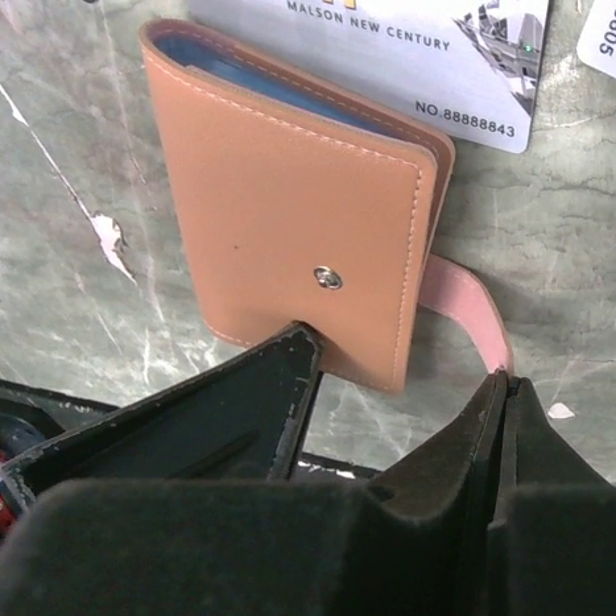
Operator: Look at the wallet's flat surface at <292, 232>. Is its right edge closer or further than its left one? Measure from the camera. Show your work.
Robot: Normal (right, down, forward): (-0.47, 0.69, -0.54)
Result: closer
